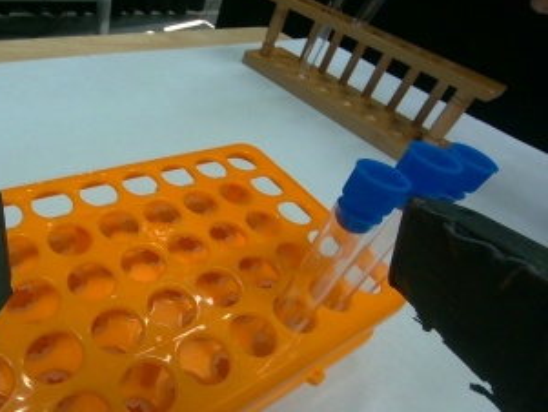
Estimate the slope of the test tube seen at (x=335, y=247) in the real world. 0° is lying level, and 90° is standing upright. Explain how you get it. Ends: lower (x=283, y=323); upper (x=389, y=167)
Axis, upper to lower (right, down, forward): (-0.32, 0.71, 0.62)
Up: (0.35, -0.72, -0.60)
Result: 88 deg
